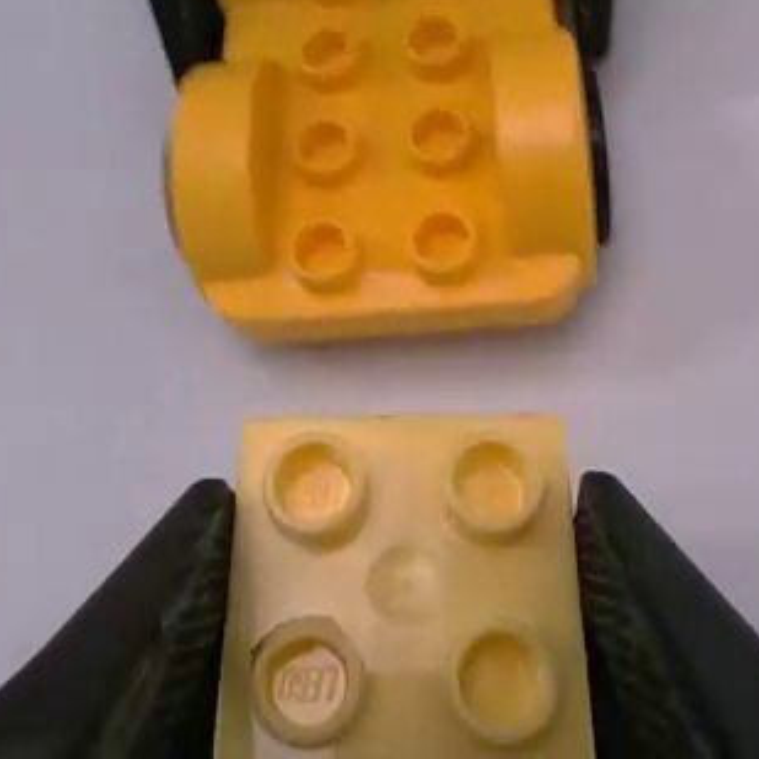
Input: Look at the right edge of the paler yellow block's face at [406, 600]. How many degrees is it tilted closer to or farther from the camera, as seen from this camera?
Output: Closer by 2 deg.
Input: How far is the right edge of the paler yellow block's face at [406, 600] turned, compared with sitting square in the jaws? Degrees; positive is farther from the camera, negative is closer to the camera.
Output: -1
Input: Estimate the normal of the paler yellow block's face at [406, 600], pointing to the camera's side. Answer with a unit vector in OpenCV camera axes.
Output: (-0.06, -0.34, -0.94)
